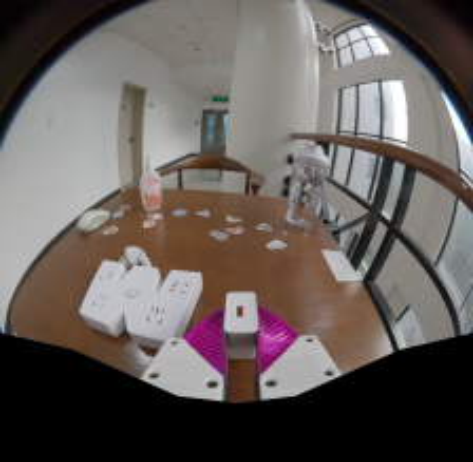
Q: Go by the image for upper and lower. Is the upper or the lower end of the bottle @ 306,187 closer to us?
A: upper
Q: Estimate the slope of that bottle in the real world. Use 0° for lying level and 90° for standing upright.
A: 89 degrees
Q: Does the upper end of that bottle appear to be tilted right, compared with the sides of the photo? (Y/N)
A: Y
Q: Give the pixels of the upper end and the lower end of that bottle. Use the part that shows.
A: 314,144 and 295,230
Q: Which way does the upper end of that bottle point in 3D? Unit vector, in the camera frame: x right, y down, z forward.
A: [0.09, -0.87, -0.48]
